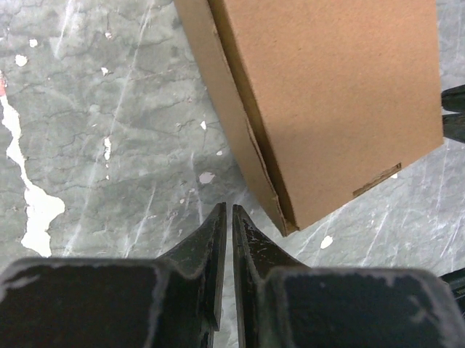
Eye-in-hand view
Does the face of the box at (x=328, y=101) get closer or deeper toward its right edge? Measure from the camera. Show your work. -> Normal (right, down, forward): [0.36, 0.27, -0.89]
Result: Deeper
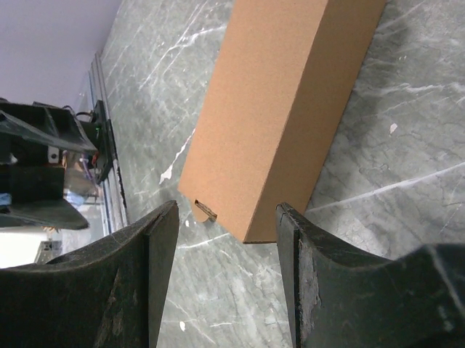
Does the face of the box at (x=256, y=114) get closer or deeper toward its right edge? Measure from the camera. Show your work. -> Normal (right, down, forward): [-0.75, -0.13, -0.65]
Result: Closer
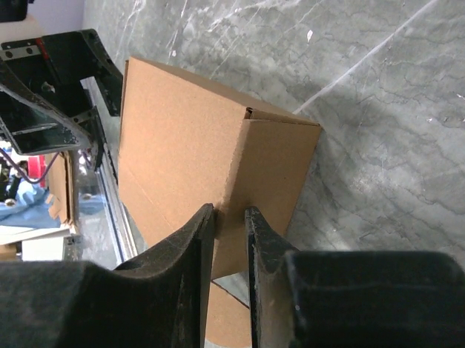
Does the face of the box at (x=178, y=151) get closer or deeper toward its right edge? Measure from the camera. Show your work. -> Normal (right, down, forward): [-0.80, 0.08, -0.59]
Result: Closer
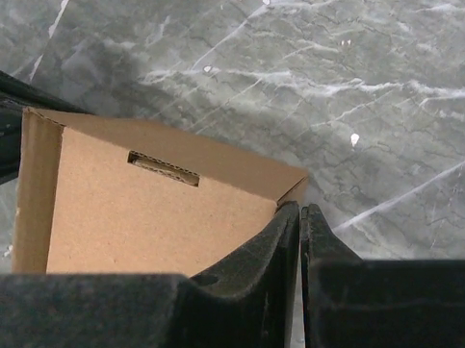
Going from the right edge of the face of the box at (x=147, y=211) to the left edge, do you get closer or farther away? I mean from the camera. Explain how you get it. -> Normal (right, down, forward): [-0.42, 0.20, -0.89]
Result: Farther away
